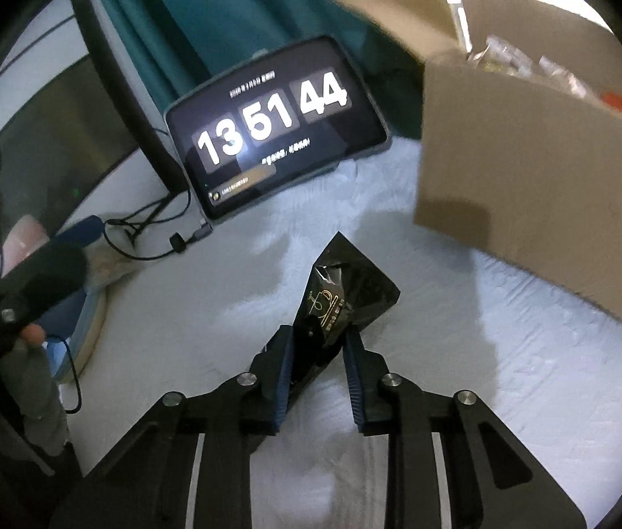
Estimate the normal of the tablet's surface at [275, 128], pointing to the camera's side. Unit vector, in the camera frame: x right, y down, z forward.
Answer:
(0.01, 0.28, -0.96)
